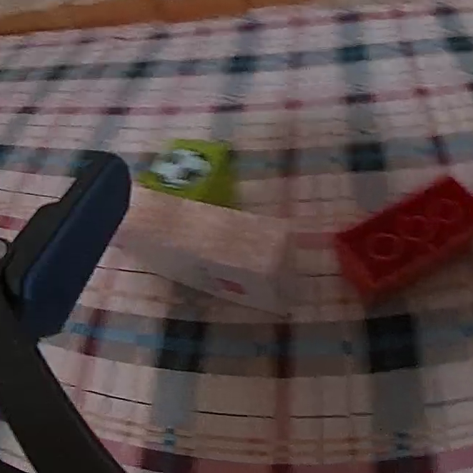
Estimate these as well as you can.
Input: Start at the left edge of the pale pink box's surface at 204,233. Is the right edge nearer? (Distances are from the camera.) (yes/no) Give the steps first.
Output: Normal (right, down, forward): [-0.19, -0.54, -0.82]
Result: Yes
